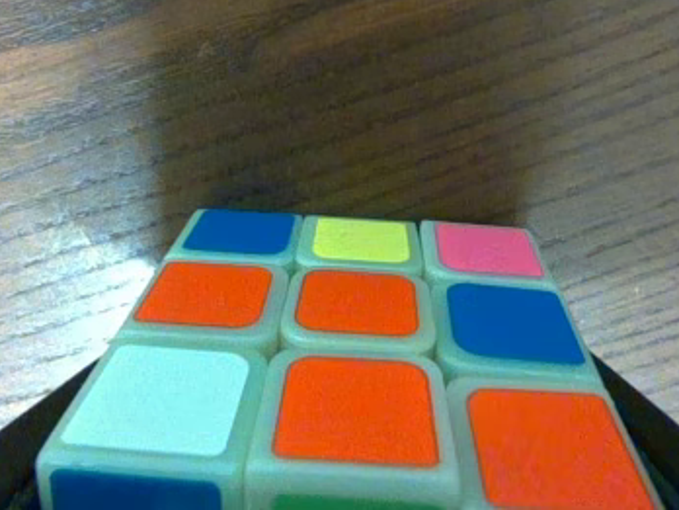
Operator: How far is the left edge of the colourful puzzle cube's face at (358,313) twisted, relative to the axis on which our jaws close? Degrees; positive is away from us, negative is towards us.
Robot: -3
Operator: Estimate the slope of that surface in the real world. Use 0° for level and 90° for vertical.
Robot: 84°
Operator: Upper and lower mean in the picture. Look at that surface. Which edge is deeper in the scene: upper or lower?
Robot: upper
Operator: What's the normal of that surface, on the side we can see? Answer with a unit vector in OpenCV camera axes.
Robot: (0.05, -0.85, -0.53)
